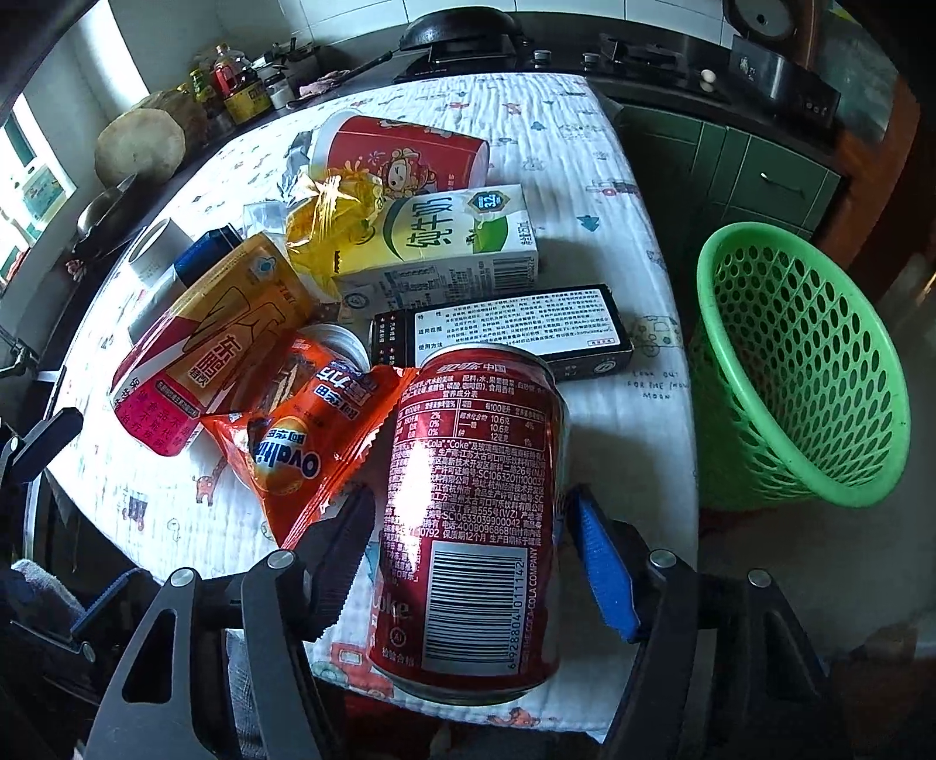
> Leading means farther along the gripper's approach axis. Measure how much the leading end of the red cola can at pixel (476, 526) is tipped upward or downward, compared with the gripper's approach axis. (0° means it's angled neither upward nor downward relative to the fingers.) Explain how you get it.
Ends: upper (487, 343); lower (461, 705)
Axis, lower to upper (right, down, forward): [0.07, -0.87, 0.48]
Fingers: [-0.01, -0.21, 0.98]
Result: 49 degrees up
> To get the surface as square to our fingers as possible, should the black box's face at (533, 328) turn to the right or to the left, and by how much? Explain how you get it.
Normal (right, down, forward): [-0.16, -0.48, -0.86]
Fingers: [-0.01, -0.21, 0.98]
Result: turn it 13 degrees right
